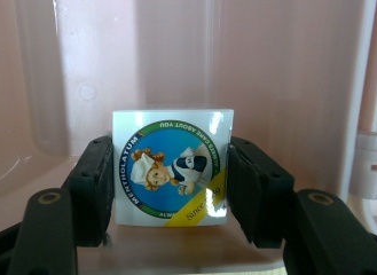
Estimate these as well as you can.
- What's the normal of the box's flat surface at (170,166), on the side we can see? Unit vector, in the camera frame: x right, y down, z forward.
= x=0.14, y=0.12, z=-0.98
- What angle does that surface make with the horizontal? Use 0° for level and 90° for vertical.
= 6 degrees
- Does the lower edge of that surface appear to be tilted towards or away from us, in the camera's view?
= Away from us
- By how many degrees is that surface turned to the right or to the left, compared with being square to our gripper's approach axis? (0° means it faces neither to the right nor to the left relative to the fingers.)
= 2 degrees to the left
